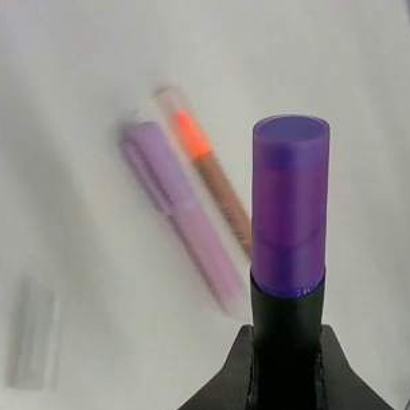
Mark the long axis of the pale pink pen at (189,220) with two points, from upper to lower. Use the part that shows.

(130,124) and (244,309)

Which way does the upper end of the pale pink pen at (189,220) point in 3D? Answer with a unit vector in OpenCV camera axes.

[-0.47, -0.82, -0.33]

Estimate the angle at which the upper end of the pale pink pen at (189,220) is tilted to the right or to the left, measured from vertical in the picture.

To the left by 32 degrees.

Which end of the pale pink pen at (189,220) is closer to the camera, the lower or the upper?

The upper end.

